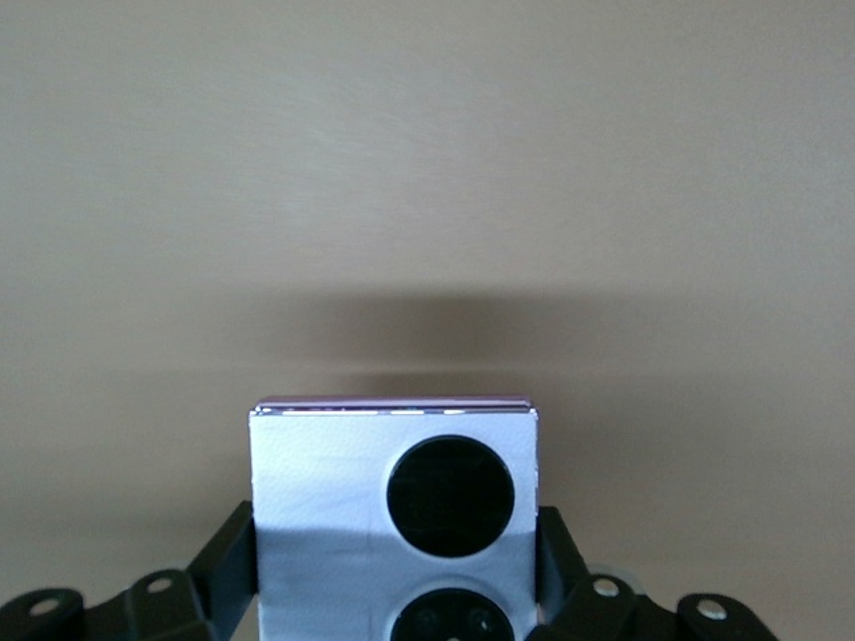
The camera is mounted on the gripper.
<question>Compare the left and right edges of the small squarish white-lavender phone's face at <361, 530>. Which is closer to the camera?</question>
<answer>Right.</answer>
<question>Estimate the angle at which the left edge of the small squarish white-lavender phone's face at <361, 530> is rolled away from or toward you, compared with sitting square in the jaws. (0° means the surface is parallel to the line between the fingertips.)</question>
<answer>5° away.</answer>
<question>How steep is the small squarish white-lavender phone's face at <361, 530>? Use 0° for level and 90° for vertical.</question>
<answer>9°.</answer>
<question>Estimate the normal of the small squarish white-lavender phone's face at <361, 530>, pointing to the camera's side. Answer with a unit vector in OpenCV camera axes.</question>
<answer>[-0.09, 0.06, -0.99]</answer>
